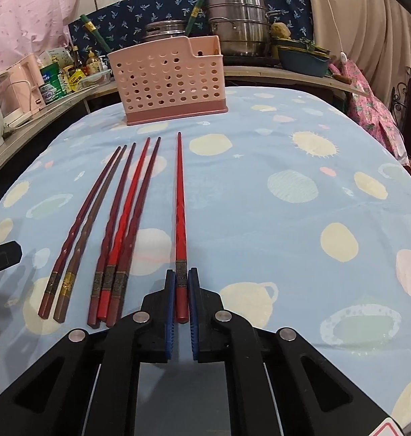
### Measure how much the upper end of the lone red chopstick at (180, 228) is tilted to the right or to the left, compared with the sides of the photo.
1° left.

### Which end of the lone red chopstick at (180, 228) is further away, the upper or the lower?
Upper.

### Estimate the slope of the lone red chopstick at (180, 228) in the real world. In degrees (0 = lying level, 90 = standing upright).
2°.

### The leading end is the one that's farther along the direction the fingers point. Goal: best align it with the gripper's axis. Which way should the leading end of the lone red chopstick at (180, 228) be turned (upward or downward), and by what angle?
Turn it 32° down.

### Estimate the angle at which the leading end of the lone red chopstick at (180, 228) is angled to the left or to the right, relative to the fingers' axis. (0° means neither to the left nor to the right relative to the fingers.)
1° left.

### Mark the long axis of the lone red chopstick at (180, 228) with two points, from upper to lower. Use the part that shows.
(179, 132) and (182, 323)

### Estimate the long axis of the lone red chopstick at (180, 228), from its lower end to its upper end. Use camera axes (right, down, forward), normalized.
x=-0.09, y=-0.71, z=0.70

